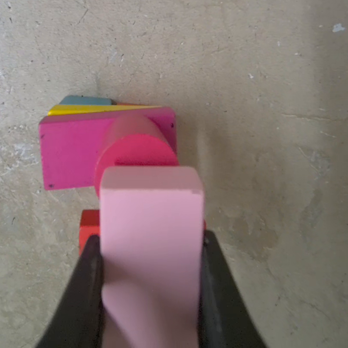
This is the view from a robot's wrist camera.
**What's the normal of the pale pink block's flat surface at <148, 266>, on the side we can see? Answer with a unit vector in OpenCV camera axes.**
(0.15, 0.30, -0.94)

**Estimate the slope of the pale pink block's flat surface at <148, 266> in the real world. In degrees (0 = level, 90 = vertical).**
6 deg

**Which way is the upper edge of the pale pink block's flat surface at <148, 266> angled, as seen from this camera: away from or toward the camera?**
toward

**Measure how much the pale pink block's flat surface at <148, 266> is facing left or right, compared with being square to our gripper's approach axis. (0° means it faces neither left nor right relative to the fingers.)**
right by 2 deg

